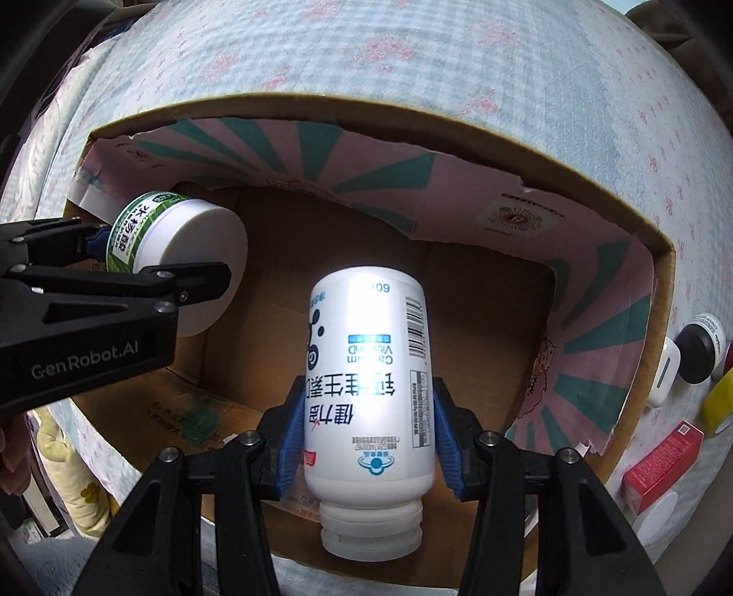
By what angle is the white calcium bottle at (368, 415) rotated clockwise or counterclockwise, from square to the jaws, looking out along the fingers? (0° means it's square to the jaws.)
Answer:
0 deg
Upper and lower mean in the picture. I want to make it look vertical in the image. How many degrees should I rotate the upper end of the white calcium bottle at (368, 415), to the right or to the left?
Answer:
0 deg
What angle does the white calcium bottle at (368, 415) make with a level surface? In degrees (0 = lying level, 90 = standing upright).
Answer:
20 deg
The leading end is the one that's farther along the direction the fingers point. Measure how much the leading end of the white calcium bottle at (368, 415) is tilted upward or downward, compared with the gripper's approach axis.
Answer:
Up by 60 deg
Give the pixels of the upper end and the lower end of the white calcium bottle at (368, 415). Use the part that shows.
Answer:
(369, 266) and (367, 561)
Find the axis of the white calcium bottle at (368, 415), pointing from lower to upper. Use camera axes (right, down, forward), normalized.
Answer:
[0.01, -0.95, 0.32]
